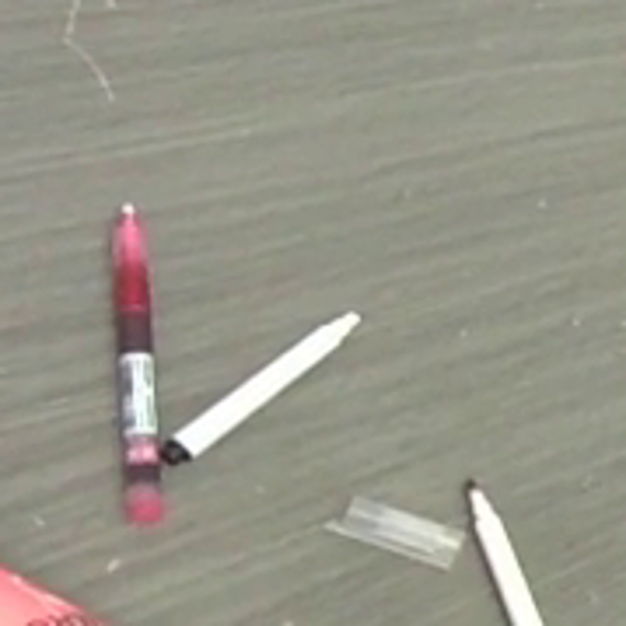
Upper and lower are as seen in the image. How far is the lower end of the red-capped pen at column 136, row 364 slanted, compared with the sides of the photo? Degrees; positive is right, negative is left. 3
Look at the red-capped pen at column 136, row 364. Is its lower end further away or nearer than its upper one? Nearer
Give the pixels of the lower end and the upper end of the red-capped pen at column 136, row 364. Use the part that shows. column 145, row 523 and column 126, row 204
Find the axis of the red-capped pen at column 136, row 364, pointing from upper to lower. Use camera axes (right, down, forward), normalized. x=0.08, y=0.88, z=-0.47
